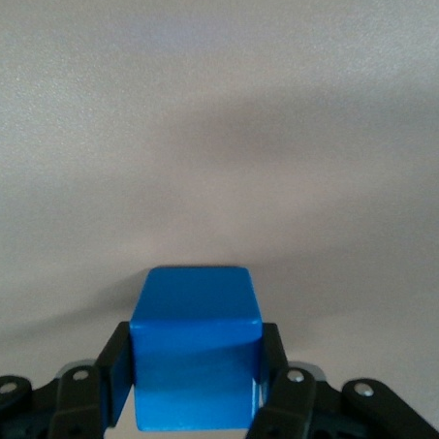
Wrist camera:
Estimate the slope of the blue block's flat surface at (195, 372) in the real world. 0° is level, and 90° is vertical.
4 deg
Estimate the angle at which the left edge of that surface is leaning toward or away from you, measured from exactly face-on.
toward by 1 deg
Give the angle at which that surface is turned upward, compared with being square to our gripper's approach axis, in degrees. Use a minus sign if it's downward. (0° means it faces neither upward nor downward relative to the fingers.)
-4
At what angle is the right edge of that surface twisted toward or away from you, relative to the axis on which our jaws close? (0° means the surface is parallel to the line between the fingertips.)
away by 4 deg
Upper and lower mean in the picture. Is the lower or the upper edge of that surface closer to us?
upper
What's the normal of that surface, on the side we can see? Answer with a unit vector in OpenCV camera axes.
(0.07, 0.21, -0.97)
